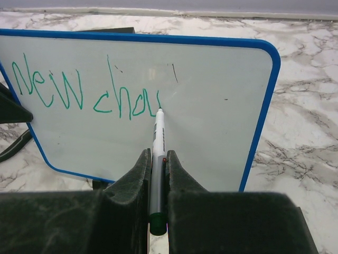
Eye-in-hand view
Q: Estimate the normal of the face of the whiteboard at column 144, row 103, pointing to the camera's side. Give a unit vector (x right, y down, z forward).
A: [-0.22, 0.57, -0.79]
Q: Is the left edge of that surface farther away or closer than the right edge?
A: Farther away.
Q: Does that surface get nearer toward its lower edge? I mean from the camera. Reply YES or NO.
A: NO
